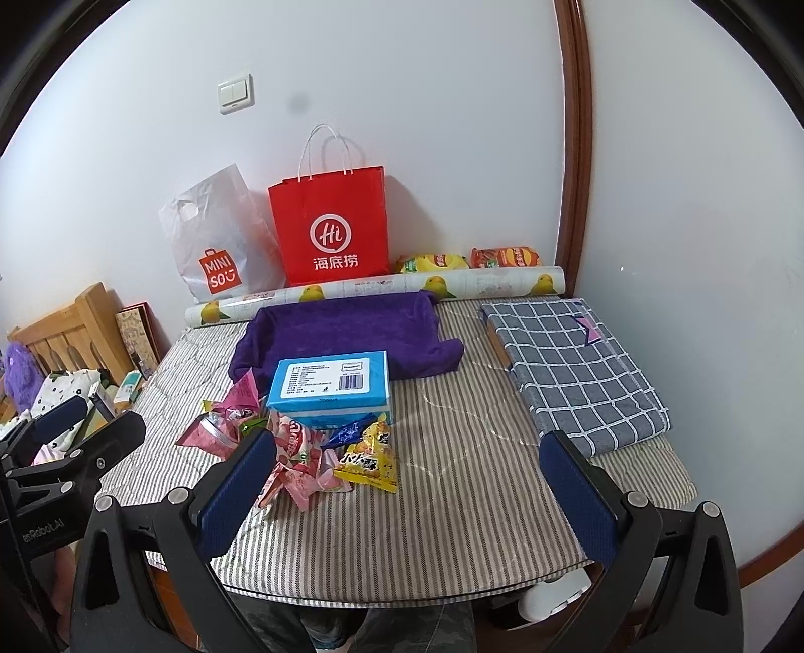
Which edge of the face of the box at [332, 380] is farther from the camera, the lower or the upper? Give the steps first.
Normal (right, down, forward): x=-0.05, y=-0.81, z=-0.59
Result: upper
